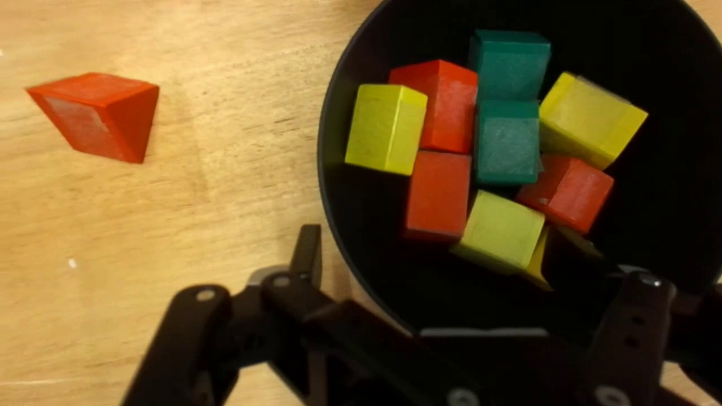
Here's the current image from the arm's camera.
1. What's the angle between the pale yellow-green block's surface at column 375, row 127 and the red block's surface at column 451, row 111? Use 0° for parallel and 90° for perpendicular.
69 deg
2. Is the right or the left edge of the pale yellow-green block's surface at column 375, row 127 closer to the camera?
Right
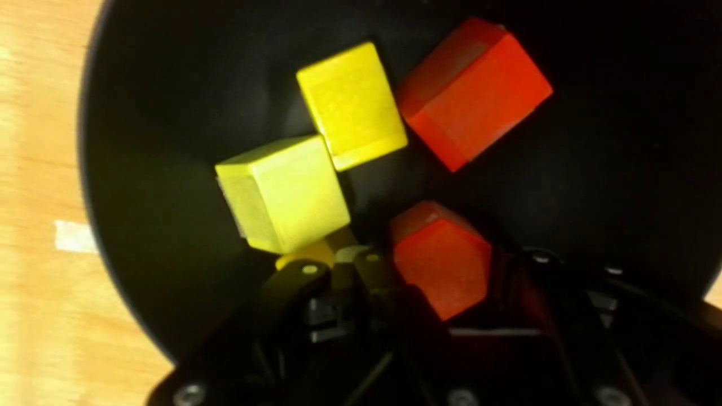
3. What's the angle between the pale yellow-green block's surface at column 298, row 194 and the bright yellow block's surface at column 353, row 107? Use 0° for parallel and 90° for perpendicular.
22 deg
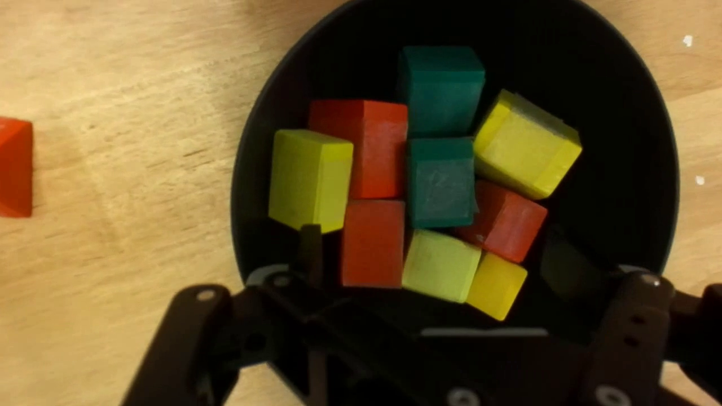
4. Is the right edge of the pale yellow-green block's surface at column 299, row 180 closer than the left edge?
Yep
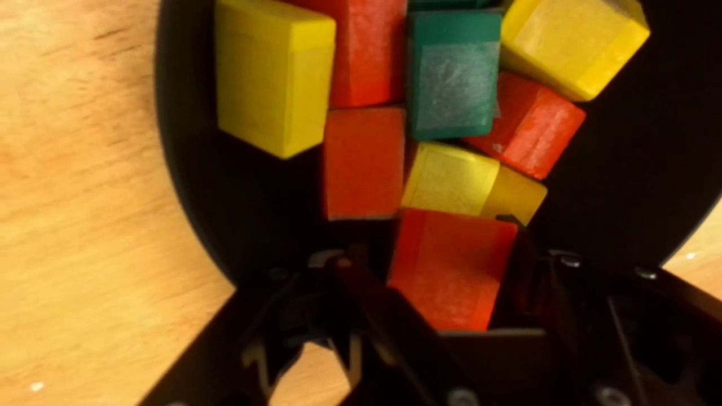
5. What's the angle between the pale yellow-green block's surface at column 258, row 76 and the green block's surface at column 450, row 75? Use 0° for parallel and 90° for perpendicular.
36 deg
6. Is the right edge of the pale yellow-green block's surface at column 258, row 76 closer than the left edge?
Yep
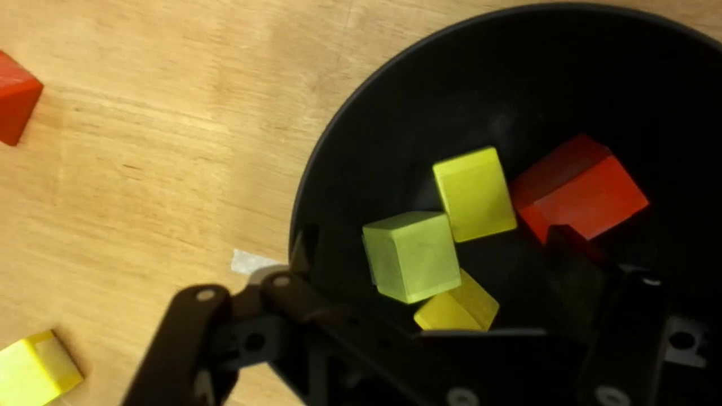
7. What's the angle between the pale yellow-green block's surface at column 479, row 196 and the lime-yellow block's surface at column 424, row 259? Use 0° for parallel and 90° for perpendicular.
29 deg
